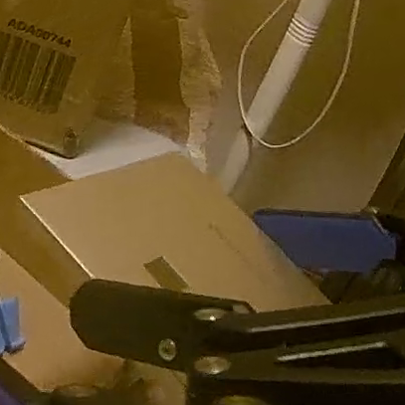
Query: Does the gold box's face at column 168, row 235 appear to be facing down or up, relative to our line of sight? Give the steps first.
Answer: Normal (right, down, forward): x=0.51, y=-0.70, z=-0.49
Result: up
